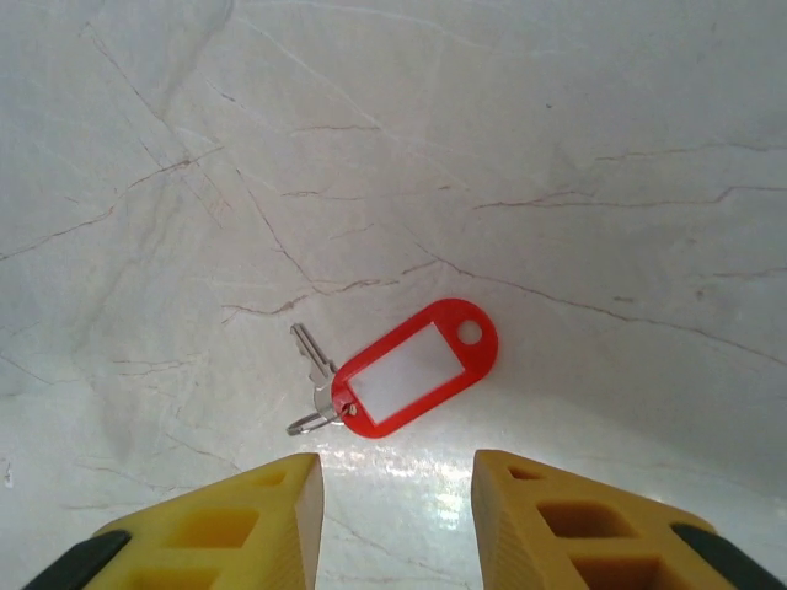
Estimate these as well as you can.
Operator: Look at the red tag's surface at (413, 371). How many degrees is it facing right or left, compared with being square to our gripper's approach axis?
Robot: 23° left.
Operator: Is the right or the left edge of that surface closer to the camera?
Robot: Right.
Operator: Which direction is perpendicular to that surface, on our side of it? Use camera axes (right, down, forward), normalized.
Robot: (-0.37, 0.12, -0.92)
